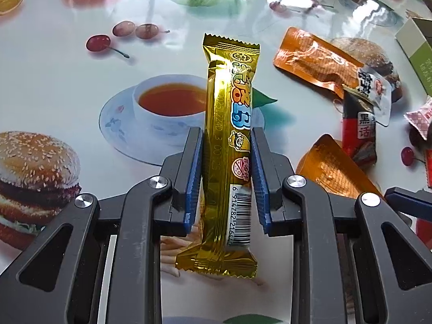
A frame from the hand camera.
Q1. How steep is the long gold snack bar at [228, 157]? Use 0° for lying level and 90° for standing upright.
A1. 4°

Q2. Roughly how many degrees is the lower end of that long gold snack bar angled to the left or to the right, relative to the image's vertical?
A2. 2° left

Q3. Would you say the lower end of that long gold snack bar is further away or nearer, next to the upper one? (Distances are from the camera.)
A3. Nearer

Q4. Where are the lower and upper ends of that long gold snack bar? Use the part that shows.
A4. [224, 276] and [231, 35]

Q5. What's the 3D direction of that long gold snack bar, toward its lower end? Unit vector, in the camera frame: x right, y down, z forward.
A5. (-0.05, 0.98, -0.18)

